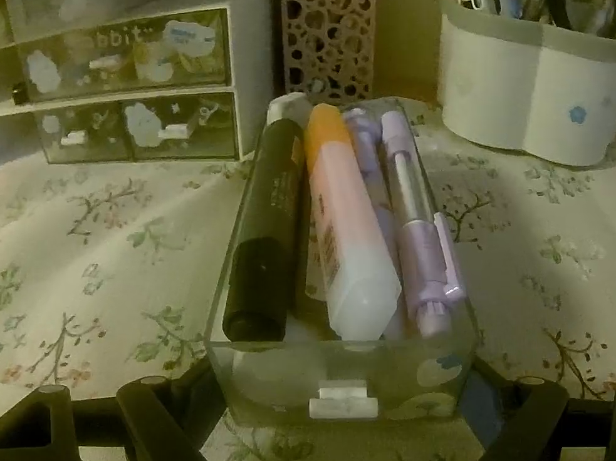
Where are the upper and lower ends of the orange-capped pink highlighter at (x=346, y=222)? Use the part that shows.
(x=320, y=104) and (x=372, y=340)
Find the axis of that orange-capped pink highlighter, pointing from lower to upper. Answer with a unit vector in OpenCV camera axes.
x=-0.08, y=-0.64, z=0.76
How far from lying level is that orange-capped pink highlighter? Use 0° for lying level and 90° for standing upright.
3 deg
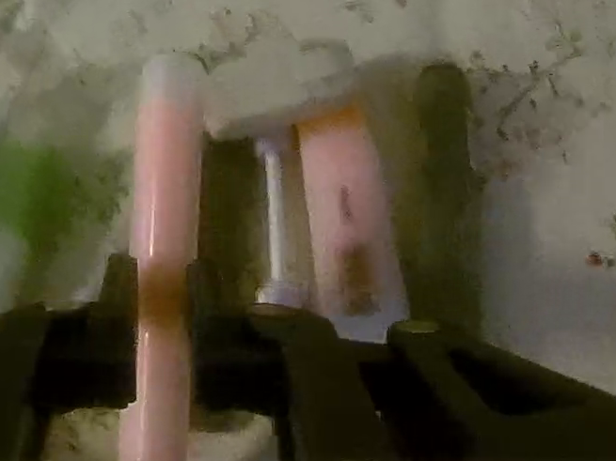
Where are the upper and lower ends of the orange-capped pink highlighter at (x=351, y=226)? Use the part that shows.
(x=332, y=108) and (x=367, y=343)
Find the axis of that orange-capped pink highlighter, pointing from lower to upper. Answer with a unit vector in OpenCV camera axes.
x=-0.10, y=-0.85, z=0.52
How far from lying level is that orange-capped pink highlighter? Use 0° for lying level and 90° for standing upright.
1 deg
